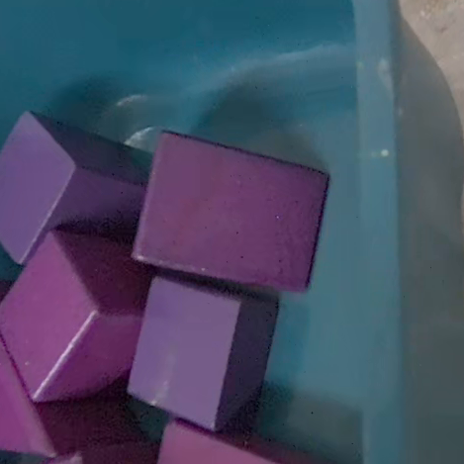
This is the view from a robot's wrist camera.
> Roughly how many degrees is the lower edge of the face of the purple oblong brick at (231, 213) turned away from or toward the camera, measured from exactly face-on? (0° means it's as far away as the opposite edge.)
0°
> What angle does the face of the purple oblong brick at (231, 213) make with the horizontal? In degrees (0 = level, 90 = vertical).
36°
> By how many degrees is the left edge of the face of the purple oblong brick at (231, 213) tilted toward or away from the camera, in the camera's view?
away by 2°
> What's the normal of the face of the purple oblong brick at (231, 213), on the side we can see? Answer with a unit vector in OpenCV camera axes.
[-0.03, 0.03, -1.00]
